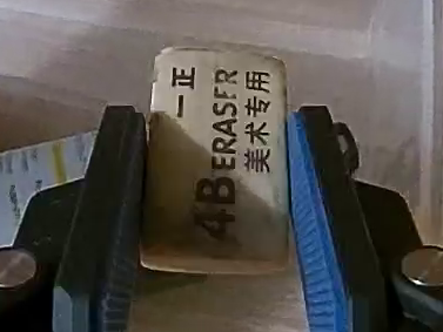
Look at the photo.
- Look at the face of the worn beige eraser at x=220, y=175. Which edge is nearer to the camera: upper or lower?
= The lower edge
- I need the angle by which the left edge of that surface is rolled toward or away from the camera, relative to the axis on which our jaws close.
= 6 deg toward the camera
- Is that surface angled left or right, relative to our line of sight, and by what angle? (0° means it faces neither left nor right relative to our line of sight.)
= 8 deg right
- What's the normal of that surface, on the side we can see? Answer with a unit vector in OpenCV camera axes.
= (0.13, -0.37, -0.92)
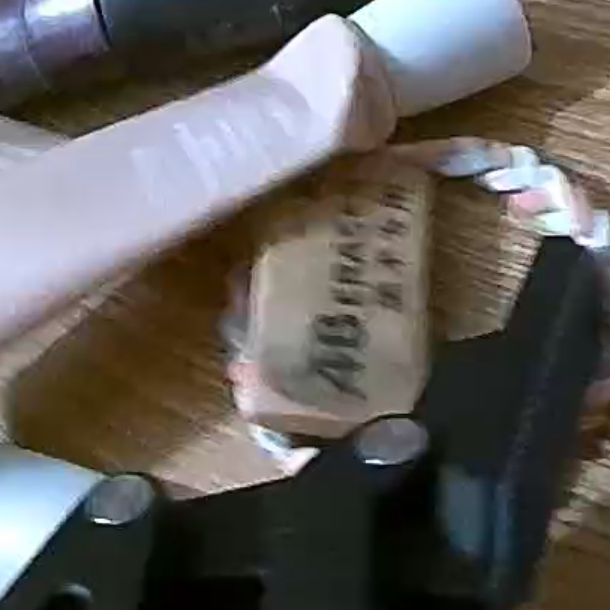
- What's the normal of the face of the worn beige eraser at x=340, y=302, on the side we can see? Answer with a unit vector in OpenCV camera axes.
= (-0.04, -0.44, -0.90)
